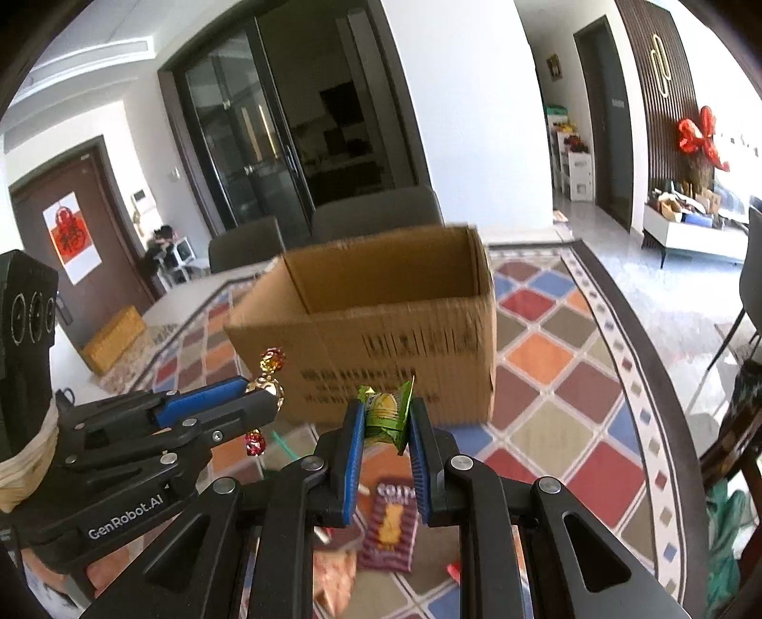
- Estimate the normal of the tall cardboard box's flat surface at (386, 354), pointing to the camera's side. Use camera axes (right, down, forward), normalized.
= x=-0.17, y=0.60, z=-0.78
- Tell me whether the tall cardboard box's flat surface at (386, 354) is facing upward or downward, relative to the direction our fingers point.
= down
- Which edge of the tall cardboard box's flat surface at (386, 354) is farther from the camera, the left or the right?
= left
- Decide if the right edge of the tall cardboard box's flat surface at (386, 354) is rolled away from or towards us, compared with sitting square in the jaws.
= towards
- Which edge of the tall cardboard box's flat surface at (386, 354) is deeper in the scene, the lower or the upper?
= lower
